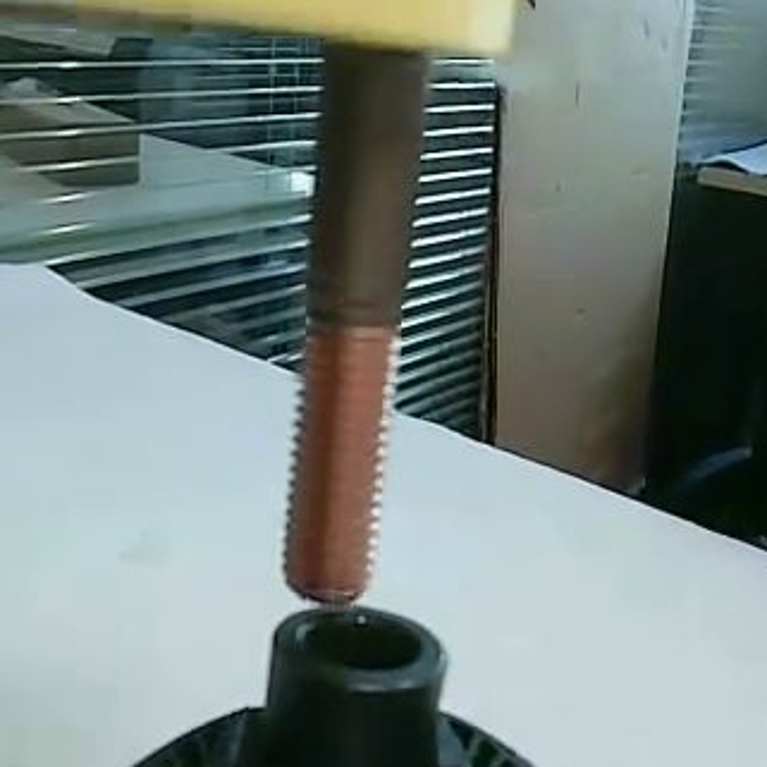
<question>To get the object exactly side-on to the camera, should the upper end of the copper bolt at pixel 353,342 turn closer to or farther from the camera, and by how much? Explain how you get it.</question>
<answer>Ends: upper 384,50; lower 326,603
Axis, lower to upper (right, down, forward): [0.12, -0.96, -0.26]
Result: turn it farther from the camera by 14 degrees</answer>
